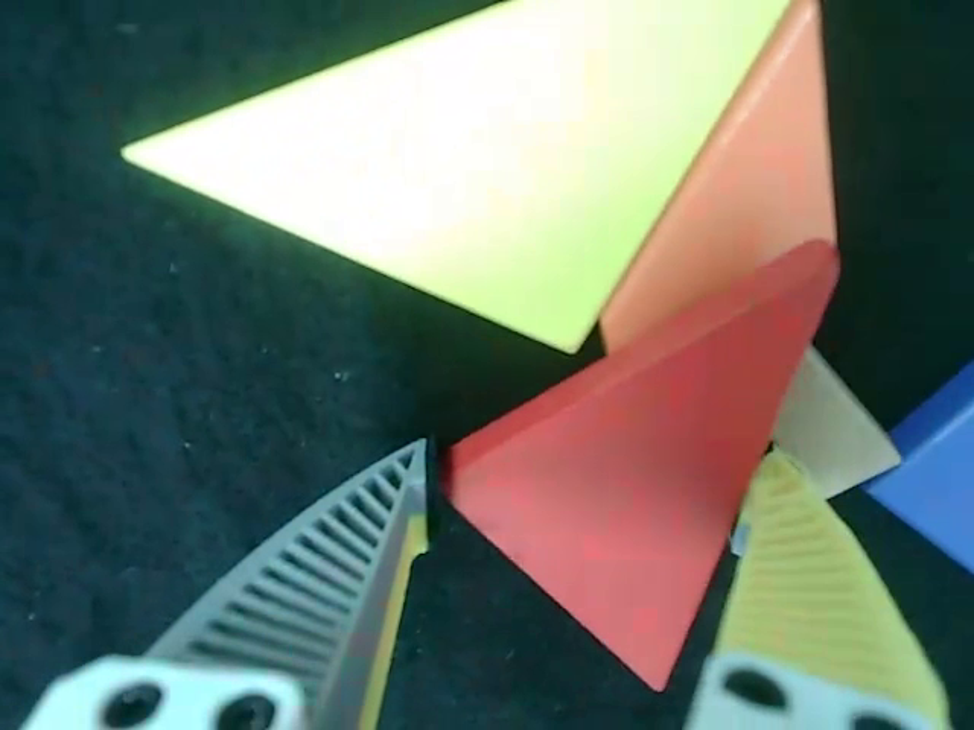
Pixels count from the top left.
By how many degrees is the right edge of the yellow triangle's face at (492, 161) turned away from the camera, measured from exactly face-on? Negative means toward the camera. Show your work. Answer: Normal (right, down, forward): x=0.03, y=0.42, z=-0.91
Result: 2
